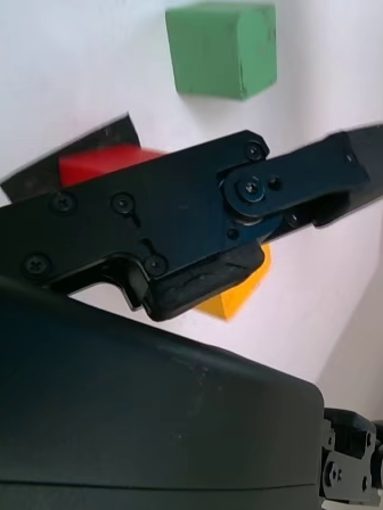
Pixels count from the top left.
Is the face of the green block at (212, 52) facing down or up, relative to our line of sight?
down

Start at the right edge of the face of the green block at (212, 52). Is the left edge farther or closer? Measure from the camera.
farther

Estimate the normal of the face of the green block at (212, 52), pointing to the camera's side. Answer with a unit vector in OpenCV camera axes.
[-0.54, 0.57, -0.63]

